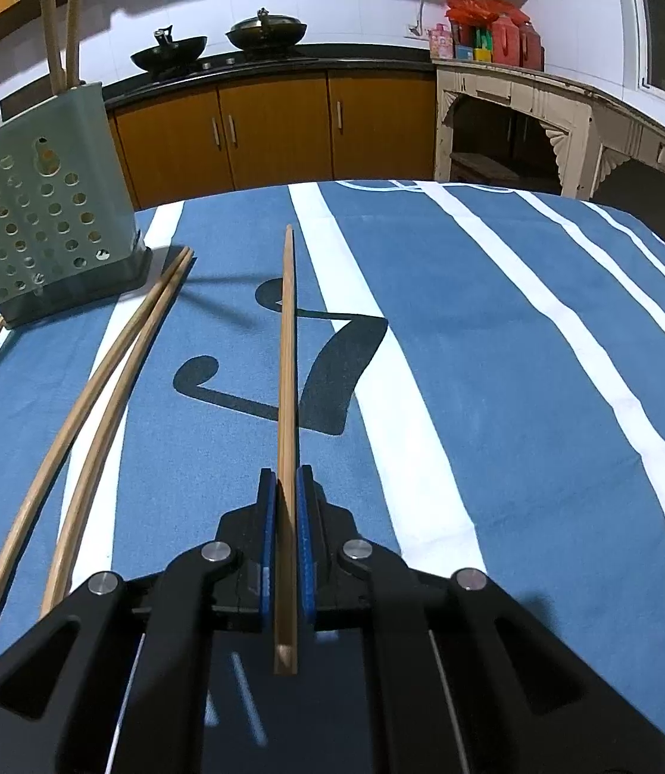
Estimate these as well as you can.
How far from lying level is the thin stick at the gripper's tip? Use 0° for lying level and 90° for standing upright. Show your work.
Ends: upper column 289, row 225; lower column 285, row 674
Axis, lower to upper (right, down, forward): [-0.07, -0.77, 0.64]
Up: [0.01, -0.64, -0.77]
Result: 0°
